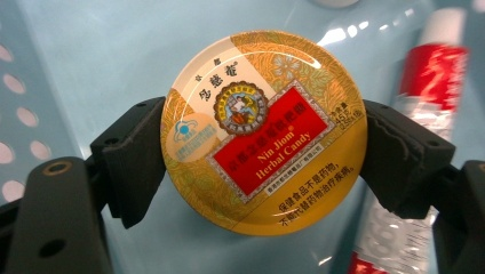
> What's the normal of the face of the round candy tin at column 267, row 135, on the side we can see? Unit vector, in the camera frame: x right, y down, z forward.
x=-0.01, y=0.05, z=-1.00
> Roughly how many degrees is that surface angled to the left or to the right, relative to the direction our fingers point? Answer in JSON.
{"direction": "left", "degrees": 1}
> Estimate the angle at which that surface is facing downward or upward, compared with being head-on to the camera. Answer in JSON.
{"direction": "down", "degrees": 3}
